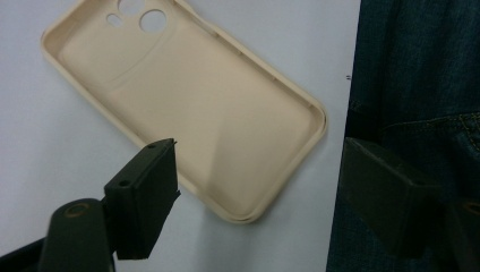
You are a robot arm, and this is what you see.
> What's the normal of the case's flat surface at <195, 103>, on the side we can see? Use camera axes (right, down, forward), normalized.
(-0.02, -0.21, -0.98)
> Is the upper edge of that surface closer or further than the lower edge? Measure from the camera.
further
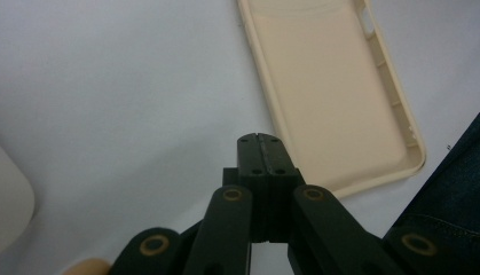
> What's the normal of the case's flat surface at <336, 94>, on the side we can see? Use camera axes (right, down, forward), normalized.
(0.18, -0.21, -0.96)
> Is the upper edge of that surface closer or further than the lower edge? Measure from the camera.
further
